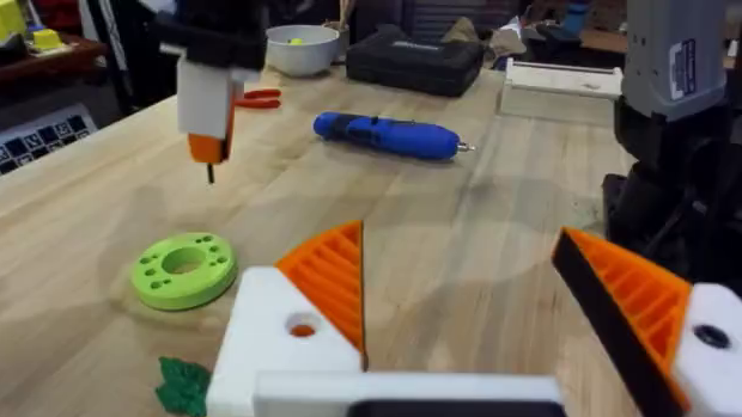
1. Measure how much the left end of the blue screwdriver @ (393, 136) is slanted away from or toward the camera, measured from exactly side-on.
17 deg away from the camera
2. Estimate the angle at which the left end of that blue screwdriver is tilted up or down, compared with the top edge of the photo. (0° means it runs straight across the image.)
9 deg up
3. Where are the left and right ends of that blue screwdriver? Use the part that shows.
(314, 124) and (474, 149)
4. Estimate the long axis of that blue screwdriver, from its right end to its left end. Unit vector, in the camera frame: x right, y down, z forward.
(-0.93, -0.20, 0.31)
